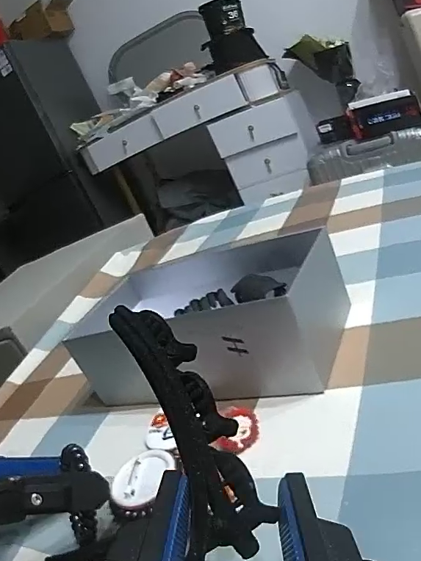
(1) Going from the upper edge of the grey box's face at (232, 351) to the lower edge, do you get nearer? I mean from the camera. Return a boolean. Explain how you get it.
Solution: Normal (right, down, forward): (-0.40, 0.47, -0.78)
Result: false
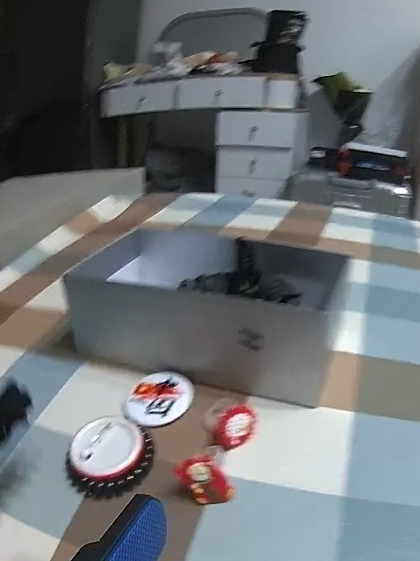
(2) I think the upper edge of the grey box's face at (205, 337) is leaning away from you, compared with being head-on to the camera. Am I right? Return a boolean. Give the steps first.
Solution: Normal (right, down, forward): (-0.42, 0.38, -0.83)
Result: false
